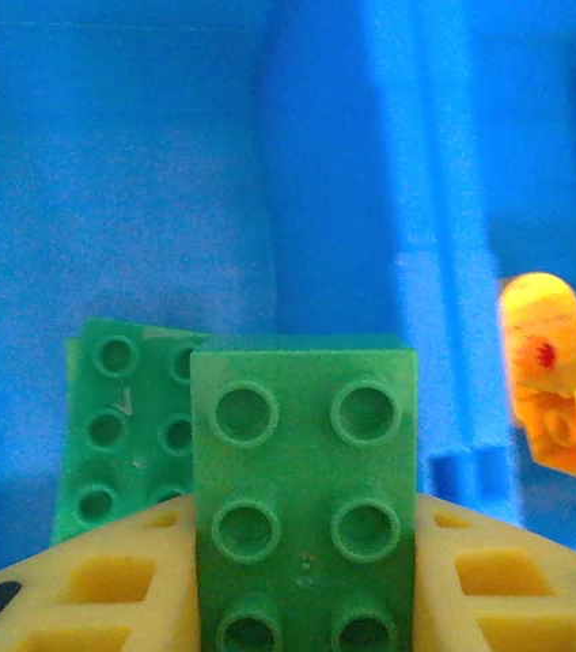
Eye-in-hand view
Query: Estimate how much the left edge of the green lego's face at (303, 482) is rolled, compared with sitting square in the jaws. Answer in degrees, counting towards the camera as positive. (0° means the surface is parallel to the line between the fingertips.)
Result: 1
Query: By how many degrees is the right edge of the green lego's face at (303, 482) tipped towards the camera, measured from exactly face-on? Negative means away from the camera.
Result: -1
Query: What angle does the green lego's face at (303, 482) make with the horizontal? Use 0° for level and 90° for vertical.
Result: 14 deg
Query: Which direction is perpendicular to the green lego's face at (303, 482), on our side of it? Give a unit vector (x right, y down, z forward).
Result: x=0.00, y=0.05, z=-1.00
